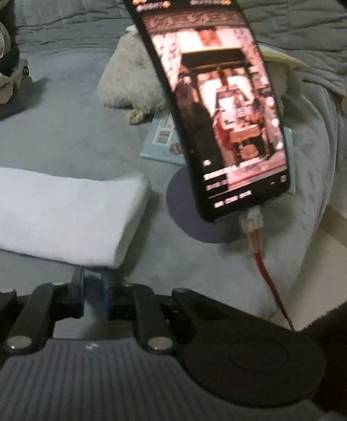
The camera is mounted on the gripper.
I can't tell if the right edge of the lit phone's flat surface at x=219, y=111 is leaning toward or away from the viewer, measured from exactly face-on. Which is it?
Away
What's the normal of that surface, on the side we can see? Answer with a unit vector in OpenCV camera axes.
x=0.30, y=0.31, z=-0.90
